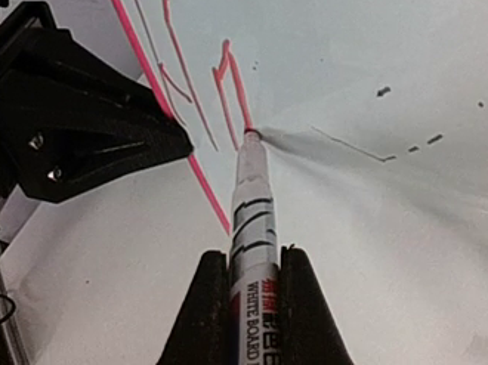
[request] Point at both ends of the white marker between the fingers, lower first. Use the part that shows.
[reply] (256, 364) and (251, 129)
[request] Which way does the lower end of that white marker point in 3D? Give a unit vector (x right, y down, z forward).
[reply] [-0.01, 0.51, -0.86]
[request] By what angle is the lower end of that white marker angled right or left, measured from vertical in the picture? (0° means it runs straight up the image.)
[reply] Right by 1 deg.
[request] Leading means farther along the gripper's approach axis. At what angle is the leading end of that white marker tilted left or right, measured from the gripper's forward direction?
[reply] Left by 1 deg.
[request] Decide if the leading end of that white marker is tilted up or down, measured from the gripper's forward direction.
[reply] Down.
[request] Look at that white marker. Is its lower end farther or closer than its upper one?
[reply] Closer.
